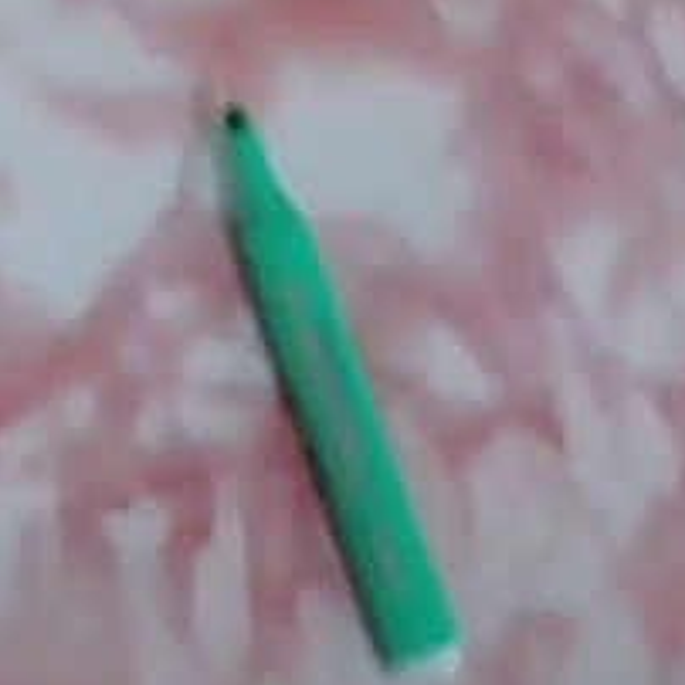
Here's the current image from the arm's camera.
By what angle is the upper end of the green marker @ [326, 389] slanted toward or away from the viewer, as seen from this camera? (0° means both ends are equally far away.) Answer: 1° toward the viewer
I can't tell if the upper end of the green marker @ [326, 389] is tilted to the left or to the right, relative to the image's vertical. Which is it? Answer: to the left
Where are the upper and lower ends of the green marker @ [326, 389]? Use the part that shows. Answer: [220, 107] and [434, 670]
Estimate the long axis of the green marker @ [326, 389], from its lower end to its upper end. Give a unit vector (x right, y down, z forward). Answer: x=-0.36, y=-0.93, z=0.00
